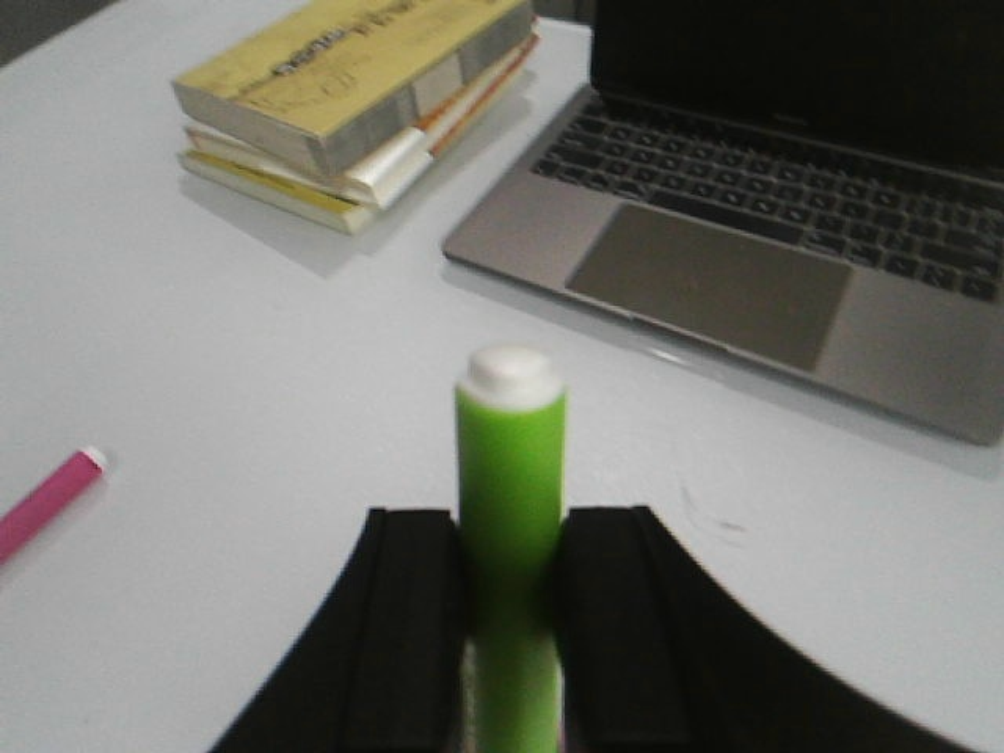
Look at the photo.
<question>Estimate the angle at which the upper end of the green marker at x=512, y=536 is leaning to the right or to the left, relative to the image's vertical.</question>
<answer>0 degrees</answer>
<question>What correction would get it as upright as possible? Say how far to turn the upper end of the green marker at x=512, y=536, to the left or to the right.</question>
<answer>turn it left by 8 degrees</answer>
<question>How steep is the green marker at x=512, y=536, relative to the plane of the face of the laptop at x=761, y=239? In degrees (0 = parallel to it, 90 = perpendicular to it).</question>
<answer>67 degrees</answer>
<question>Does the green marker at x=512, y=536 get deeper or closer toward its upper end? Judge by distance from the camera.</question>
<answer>closer</answer>
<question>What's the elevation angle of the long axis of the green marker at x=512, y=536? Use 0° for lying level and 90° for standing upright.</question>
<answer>67 degrees</answer>
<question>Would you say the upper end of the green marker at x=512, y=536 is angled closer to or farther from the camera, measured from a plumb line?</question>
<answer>farther</answer>
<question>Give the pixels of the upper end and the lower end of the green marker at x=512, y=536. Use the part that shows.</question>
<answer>x=512, y=345 and x=512, y=752</answer>
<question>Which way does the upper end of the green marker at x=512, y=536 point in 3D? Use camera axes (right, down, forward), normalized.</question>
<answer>(-0.01, -0.89, -0.46)</answer>
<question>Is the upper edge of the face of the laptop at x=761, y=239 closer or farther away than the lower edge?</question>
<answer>farther away</answer>
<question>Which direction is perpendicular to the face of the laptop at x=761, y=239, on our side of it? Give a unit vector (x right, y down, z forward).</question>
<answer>(-0.06, -0.64, -0.77)</answer>
